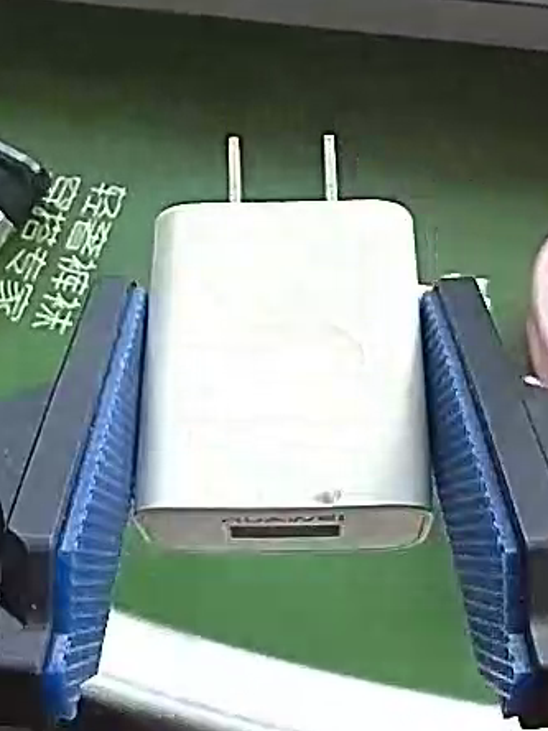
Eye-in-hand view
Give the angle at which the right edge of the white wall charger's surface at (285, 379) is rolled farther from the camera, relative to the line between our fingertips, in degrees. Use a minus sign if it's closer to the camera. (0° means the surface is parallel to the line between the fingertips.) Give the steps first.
Normal (right, down, forward): x=-0.02, y=-0.33, z=-0.94
Line between the fingertips: x=1.00, y=0.00, z=0.00
Result: -1
